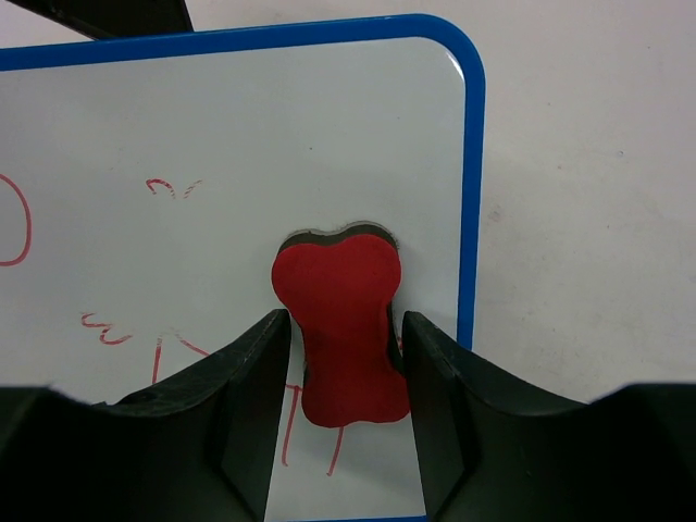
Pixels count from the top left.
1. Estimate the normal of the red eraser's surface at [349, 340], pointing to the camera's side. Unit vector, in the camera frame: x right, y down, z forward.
x=-0.03, y=0.33, z=-0.94
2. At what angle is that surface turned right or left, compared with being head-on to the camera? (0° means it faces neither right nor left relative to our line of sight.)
left by 1 degree
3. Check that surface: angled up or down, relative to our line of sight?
down
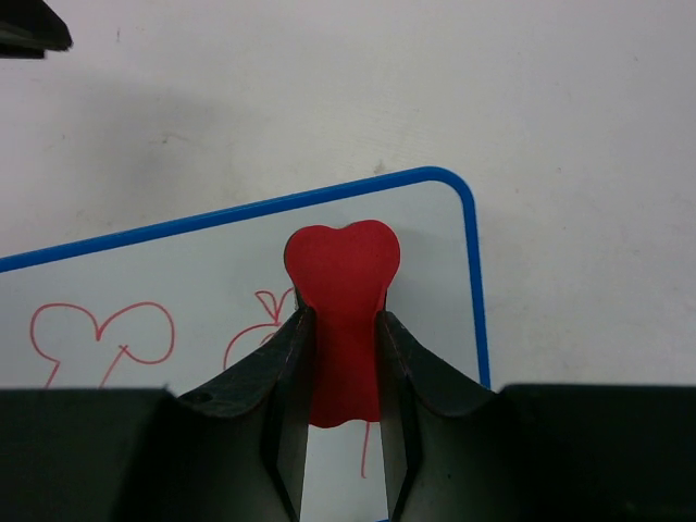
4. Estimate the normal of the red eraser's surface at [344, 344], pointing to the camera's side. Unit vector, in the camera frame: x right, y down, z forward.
x=0.03, y=0.06, z=-1.00
